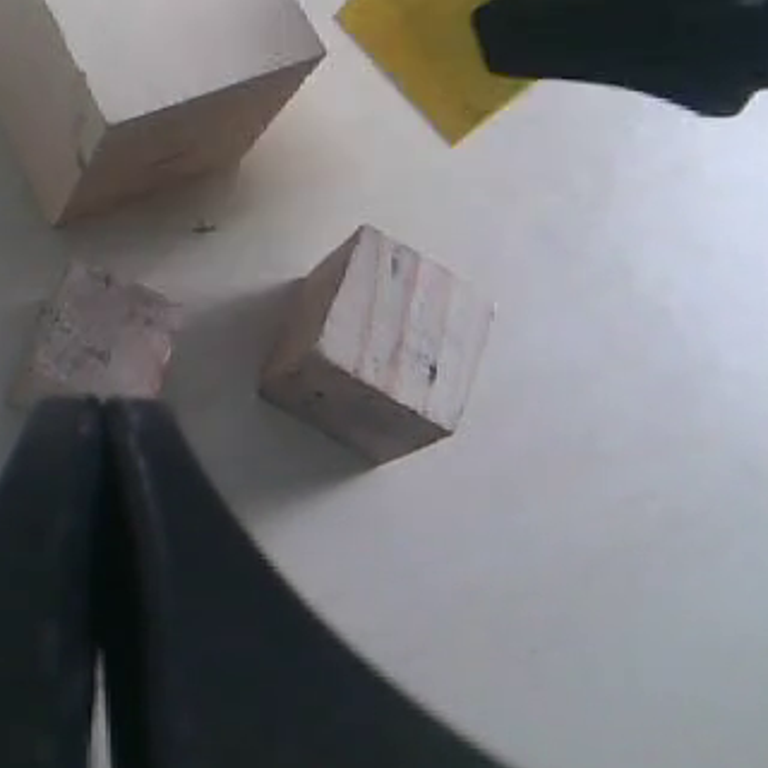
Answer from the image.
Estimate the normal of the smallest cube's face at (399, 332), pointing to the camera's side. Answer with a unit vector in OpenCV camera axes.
x=0.45, y=-0.28, z=-0.85
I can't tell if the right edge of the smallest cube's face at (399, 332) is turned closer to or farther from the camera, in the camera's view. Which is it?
Farther
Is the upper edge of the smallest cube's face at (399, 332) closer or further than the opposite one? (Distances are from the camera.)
Further
